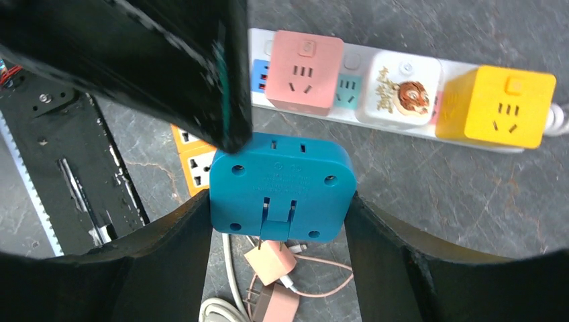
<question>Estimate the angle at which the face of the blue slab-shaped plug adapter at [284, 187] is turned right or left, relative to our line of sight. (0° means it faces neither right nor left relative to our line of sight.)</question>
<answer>0°</answer>
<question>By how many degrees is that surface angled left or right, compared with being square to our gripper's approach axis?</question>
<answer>0°</answer>
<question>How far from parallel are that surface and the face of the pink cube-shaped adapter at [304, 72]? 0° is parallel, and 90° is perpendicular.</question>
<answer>33°</answer>
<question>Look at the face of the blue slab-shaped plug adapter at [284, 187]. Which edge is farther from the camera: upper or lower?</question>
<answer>The lower edge</answer>
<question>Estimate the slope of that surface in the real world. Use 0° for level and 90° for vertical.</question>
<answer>33°</answer>
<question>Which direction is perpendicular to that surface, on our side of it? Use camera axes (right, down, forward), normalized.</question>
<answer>x=0.01, y=0.57, z=-0.82</answer>
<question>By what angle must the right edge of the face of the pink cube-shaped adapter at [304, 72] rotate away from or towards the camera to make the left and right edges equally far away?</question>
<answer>Turn it 2° away from the camera</answer>
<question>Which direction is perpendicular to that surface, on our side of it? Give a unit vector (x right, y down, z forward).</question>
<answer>x=-0.10, y=0.05, z=-0.99</answer>
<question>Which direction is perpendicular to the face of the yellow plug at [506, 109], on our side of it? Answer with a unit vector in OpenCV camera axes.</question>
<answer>x=-0.10, y=0.06, z=-0.99</answer>
